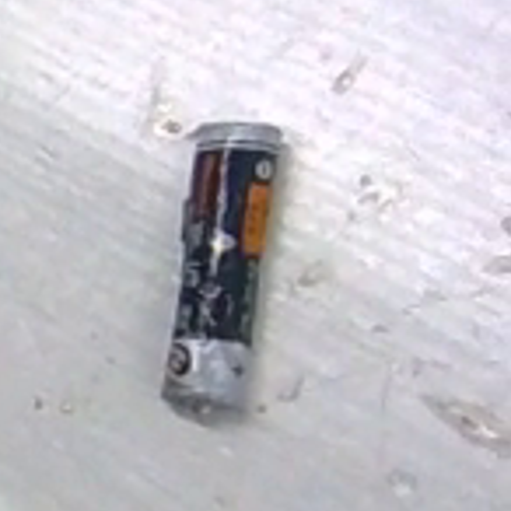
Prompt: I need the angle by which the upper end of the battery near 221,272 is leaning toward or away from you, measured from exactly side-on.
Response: away from me by 9°

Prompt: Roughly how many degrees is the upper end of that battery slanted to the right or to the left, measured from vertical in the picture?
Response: to the right by 7°

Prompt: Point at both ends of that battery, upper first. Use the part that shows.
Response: 238,123 and 203,419

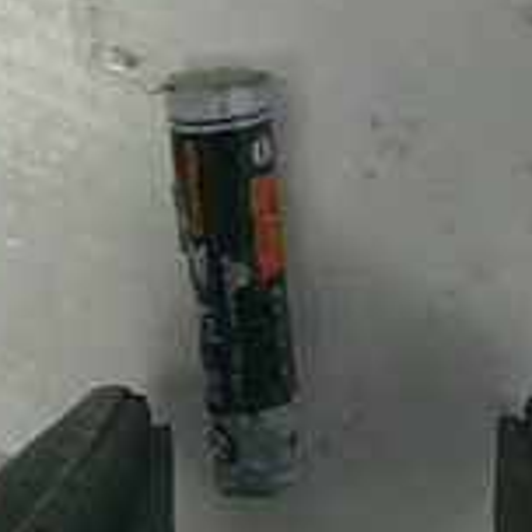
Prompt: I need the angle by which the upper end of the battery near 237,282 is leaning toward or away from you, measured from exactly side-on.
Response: toward me by 19°

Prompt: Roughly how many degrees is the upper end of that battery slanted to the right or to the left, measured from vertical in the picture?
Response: to the left by 7°

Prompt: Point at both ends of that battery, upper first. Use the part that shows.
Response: 210,69 and 265,496

